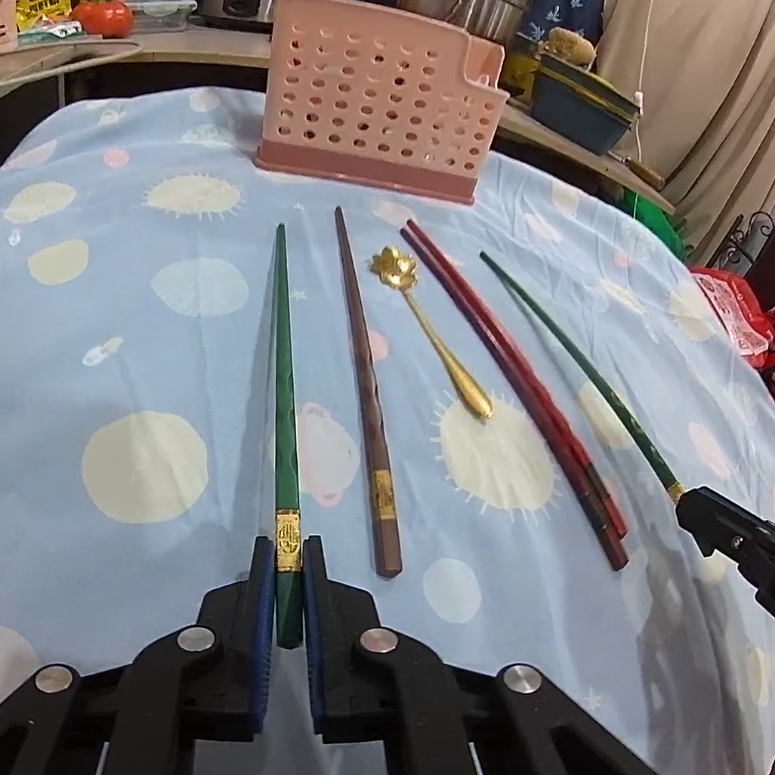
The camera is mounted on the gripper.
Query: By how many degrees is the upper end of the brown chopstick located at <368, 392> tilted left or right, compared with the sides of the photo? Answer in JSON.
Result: {"direction": "left", "degrees": 8}
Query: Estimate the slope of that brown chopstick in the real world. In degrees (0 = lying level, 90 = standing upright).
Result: 0°
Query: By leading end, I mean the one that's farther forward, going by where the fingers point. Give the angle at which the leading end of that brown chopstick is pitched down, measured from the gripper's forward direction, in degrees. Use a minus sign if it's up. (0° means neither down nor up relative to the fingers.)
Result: -39
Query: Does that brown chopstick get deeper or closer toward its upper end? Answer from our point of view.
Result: deeper
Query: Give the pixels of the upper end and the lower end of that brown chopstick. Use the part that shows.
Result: <336, 207> and <390, 578>
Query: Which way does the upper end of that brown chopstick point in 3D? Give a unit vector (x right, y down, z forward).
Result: [-0.14, -0.76, 0.63]
